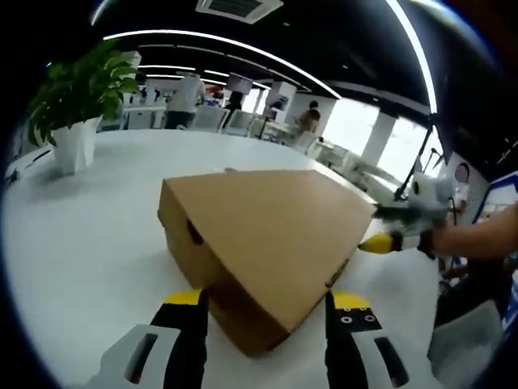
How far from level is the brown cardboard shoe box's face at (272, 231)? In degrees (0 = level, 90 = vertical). 3 deg.
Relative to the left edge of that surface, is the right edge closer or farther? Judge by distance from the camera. Farther.
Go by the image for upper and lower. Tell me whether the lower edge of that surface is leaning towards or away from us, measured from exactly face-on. Towards.
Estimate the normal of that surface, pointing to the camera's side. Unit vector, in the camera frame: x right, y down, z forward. [0.27, -0.83, -0.48]
